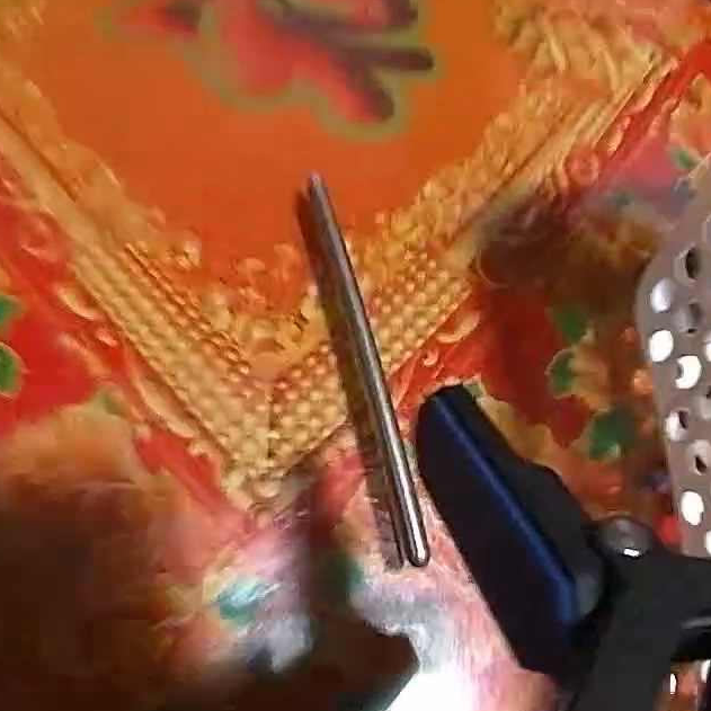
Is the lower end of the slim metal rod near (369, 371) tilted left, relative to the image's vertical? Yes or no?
no
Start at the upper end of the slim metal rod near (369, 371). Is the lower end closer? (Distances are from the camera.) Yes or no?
yes
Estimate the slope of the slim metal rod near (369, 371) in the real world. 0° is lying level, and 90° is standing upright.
2 degrees
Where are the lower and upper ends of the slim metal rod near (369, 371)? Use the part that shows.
(420, 566) and (308, 176)
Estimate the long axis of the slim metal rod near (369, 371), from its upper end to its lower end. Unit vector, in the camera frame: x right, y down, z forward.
(0.28, 0.91, -0.30)
